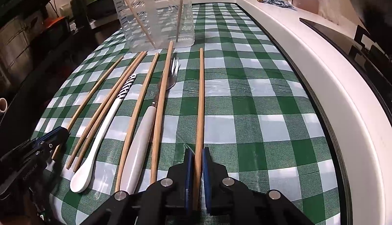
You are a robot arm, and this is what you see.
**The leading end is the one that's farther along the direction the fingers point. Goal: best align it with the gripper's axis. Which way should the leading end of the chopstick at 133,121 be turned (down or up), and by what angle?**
Turn it down by 37 degrees

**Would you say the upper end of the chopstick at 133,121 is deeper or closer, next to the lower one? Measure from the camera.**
Deeper

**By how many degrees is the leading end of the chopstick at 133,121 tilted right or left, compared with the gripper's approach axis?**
Right by 1 degree

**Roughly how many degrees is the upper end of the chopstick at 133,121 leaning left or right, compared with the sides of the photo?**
Right by 17 degrees

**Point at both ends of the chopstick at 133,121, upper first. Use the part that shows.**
158,53 and 116,192

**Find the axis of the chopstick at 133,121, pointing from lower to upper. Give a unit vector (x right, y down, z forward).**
(0.01, -0.77, 0.64)

